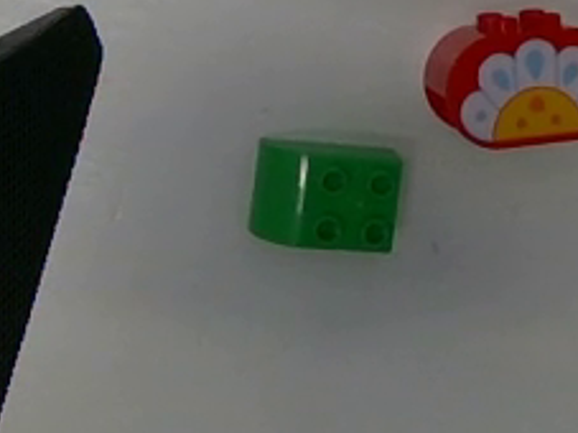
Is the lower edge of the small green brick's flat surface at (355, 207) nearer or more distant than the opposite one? more distant
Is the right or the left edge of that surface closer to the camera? left
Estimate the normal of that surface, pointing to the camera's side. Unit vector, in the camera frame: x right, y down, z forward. (0.14, 0.25, -0.96)
